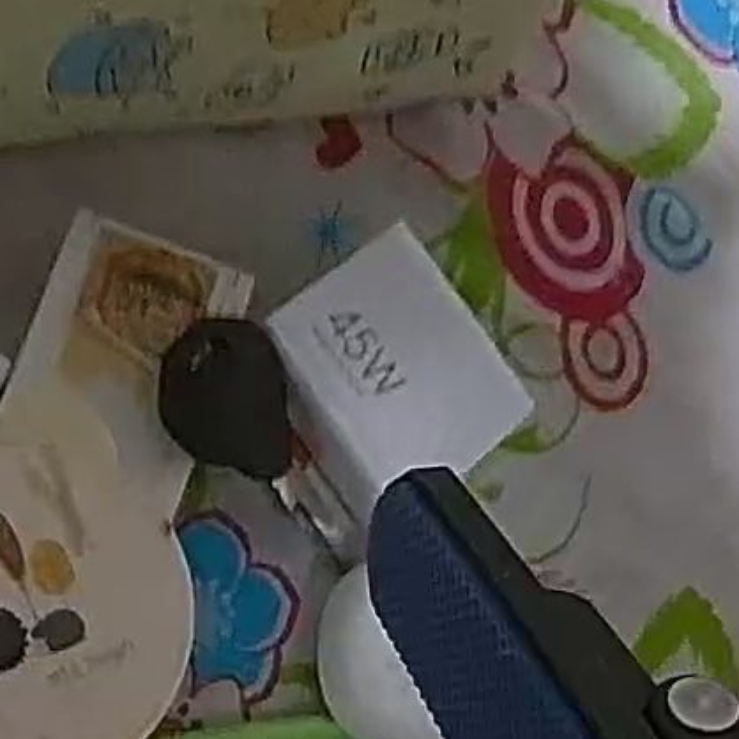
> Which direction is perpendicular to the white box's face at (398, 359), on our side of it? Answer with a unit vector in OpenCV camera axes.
(0.37, -0.20, -0.91)
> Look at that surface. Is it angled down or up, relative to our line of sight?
Up
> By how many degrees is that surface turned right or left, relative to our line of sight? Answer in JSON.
{"direction": "right", "degrees": 24}
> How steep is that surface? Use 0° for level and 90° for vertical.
1 deg
